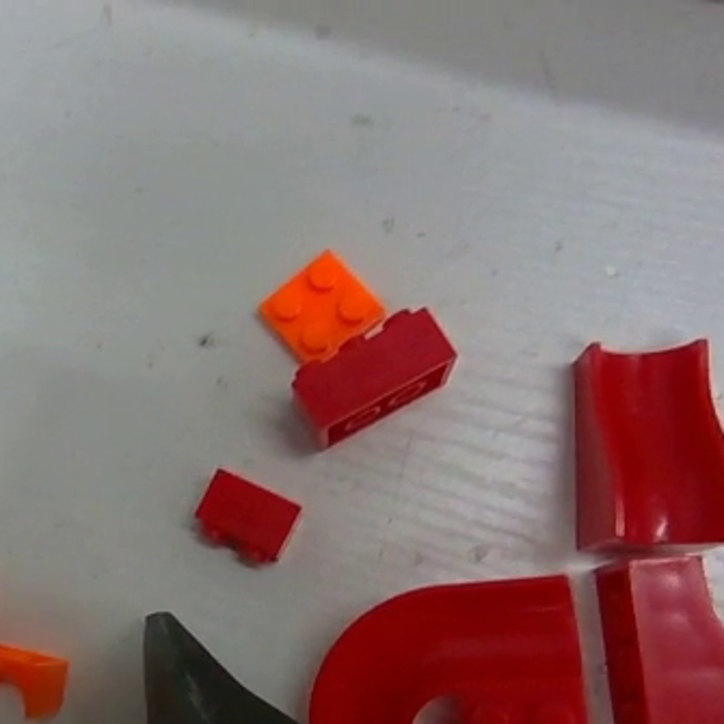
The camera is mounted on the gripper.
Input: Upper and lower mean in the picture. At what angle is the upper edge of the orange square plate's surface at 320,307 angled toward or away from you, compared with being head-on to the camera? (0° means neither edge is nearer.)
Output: away by 19°
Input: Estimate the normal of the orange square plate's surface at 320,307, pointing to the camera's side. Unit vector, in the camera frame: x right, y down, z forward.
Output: x=0.00, y=-0.28, z=-0.96
